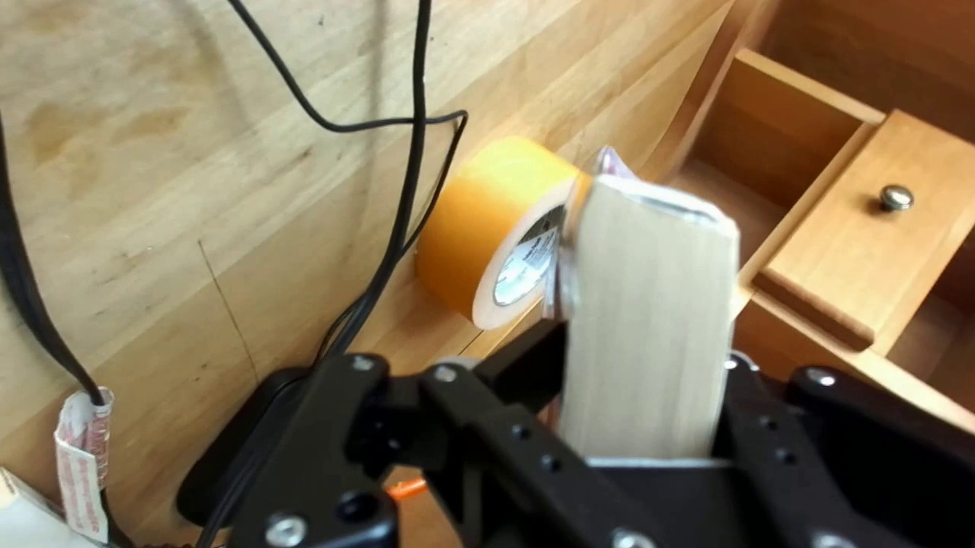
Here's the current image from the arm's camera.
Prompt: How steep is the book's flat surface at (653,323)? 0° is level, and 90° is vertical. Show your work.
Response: Normal (right, down, forward): [-0.11, -0.04, -0.99]
Up: [0.73, 0.58, -0.37]
Result: 75°

